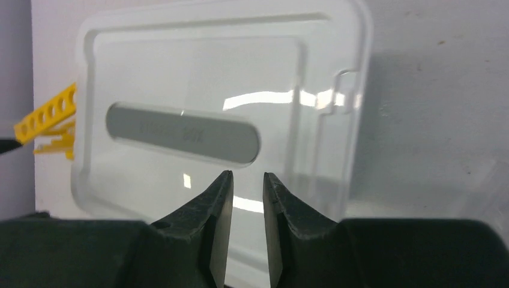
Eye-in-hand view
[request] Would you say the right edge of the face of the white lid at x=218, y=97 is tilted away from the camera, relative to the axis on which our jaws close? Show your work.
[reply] Normal (right, down, forward): x=-0.43, y=-0.01, z=-0.90
Line between the fingertips: x=1.00, y=0.00, z=0.01
Result: No.
